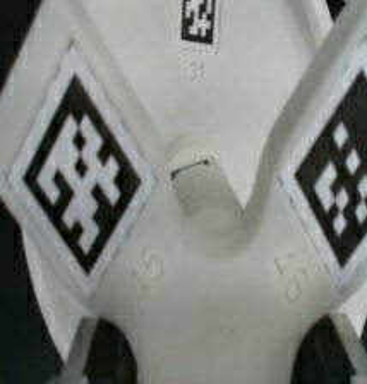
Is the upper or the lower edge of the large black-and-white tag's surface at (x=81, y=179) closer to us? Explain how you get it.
Normal (right, down, forward): [0.00, 0.36, -0.93]
Result: Upper.
